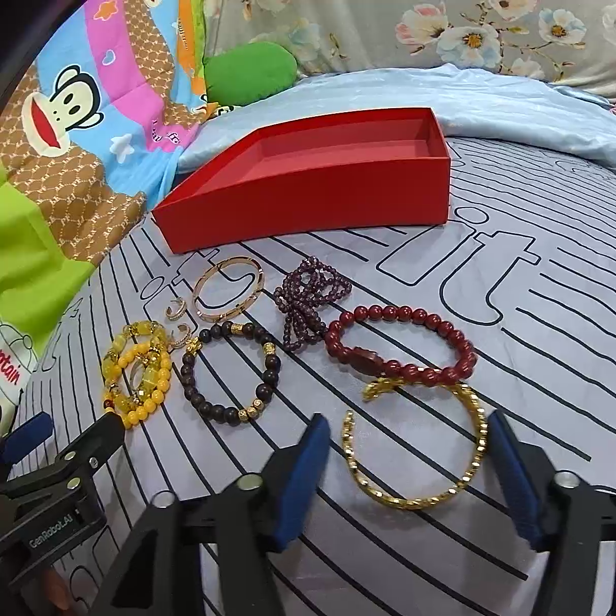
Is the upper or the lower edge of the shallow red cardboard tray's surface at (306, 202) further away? Lower.
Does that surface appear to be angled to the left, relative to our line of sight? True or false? True.
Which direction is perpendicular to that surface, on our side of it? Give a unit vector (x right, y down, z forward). (-0.20, 0.74, -0.64)
